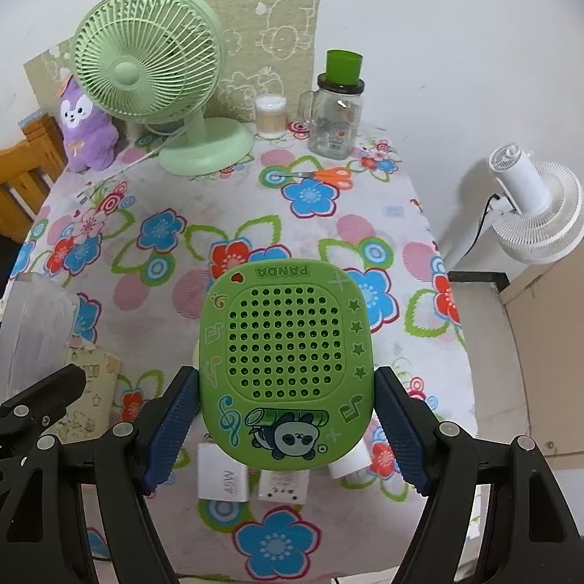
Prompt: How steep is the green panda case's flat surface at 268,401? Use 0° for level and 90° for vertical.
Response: 10 deg

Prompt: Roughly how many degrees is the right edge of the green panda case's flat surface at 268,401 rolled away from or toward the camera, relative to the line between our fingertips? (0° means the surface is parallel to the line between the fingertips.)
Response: 1 deg toward

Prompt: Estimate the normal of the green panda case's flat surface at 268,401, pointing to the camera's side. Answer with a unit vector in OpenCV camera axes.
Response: (0.00, -0.31, -0.95)

